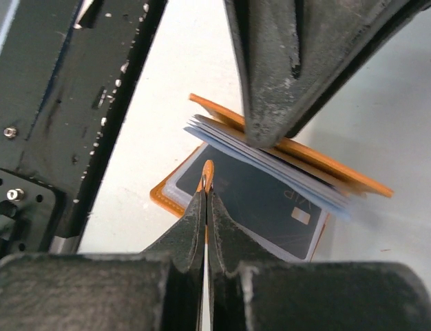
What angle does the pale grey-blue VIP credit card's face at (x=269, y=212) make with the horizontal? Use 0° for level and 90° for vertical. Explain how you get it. Normal (right, down, forward): x=-0.01, y=-0.41, z=-0.91
Up: x=-0.14, y=-0.10, z=-0.98
Result: 19 degrees
